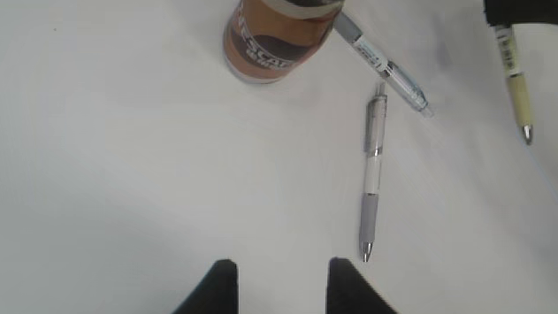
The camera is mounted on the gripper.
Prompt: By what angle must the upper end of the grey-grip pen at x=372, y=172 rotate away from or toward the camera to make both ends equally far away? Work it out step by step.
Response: Ends: upper x=380, y=82; lower x=365, y=262
Axis, lower to upper (right, down, forward): [0.10, -0.98, 0.14]
Result: turn it toward the camera by 7°

